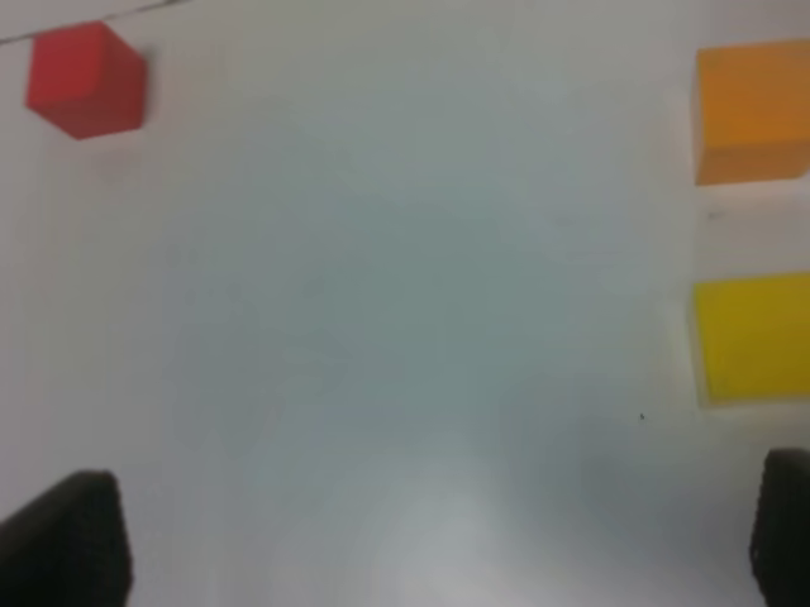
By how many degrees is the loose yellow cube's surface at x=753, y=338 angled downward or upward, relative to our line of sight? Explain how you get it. Normal (right, down, forward): (-0.29, -0.22, -0.93)
Result: Up by 10 deg
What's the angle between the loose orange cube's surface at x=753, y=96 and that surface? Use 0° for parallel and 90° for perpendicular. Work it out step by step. Normal (right, down, forward): (-0.25, -0.24, -0.94)
Other normal: (-0.29, -0.22, -0.93)
Result: 2 deg
